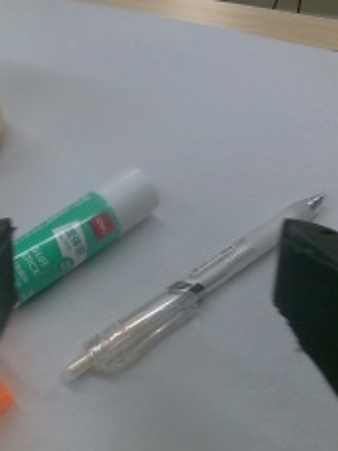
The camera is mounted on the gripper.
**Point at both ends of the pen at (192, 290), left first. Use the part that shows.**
(68, 383) and (321, 192)

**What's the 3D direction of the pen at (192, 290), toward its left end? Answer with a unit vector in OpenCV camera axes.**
(-0.75, 0.52, -0.41)

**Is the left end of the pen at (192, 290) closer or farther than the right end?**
closer

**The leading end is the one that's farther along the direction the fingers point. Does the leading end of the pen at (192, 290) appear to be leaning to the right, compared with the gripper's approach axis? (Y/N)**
Y

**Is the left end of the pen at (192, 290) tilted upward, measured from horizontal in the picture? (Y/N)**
N

